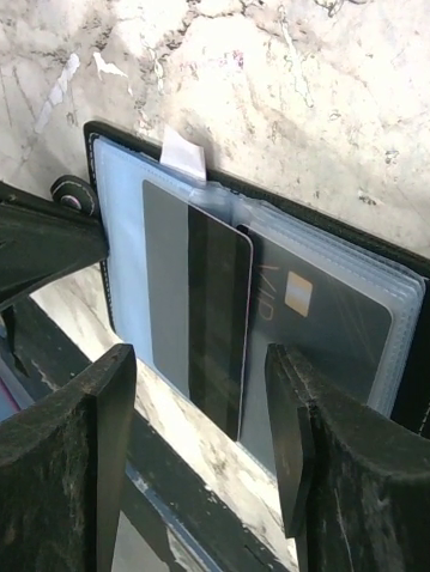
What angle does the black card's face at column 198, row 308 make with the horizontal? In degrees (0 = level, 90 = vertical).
2 degrees
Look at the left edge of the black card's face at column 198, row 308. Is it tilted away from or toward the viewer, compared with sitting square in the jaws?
away from the viewer
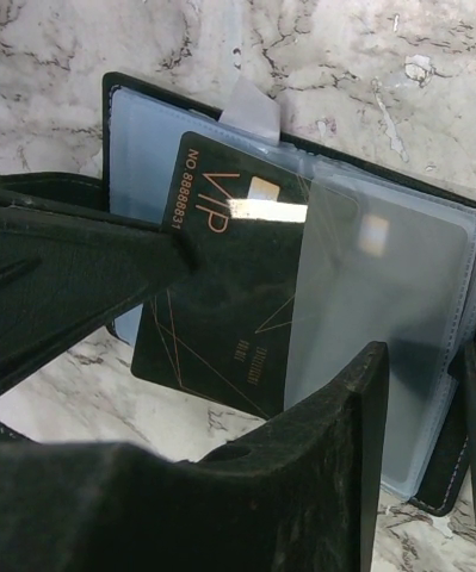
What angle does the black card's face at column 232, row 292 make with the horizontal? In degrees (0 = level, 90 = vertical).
10 degrees
